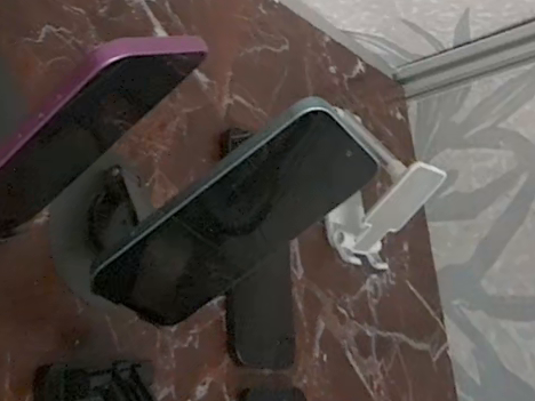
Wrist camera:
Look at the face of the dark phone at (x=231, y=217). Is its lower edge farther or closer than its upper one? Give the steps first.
Normal (right, down, forward): [0.27, 0.75, -0.60]
Result: Farther

